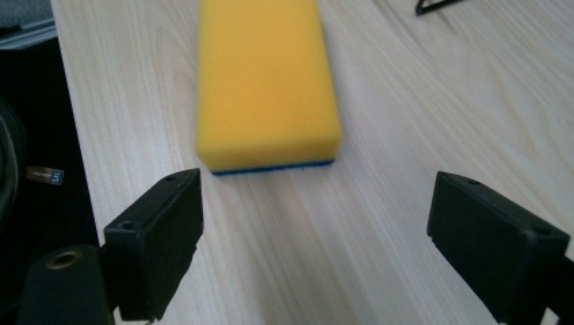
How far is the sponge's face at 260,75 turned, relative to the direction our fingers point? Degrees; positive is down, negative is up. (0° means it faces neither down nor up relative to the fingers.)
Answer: -39
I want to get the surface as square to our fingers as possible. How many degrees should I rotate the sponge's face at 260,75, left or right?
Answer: turn it right by 3 degrees
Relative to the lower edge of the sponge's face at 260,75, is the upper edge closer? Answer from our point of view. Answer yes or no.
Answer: no
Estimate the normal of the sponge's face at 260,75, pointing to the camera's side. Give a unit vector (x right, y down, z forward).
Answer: (-0.02, -0.35, -0.93)
